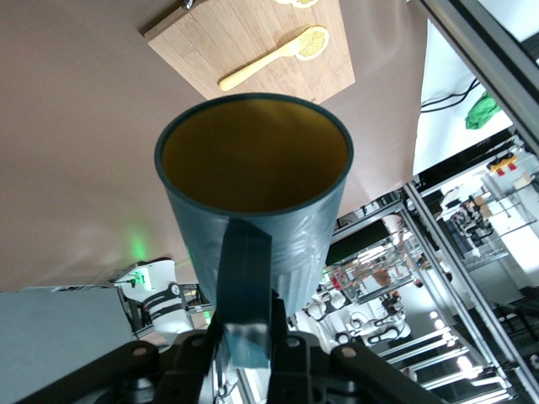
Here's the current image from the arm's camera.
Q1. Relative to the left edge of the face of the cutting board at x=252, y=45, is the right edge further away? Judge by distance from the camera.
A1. yep

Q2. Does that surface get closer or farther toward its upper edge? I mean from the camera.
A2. closer

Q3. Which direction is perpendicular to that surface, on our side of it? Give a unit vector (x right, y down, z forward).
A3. [0.38, 0.86, -0.34]

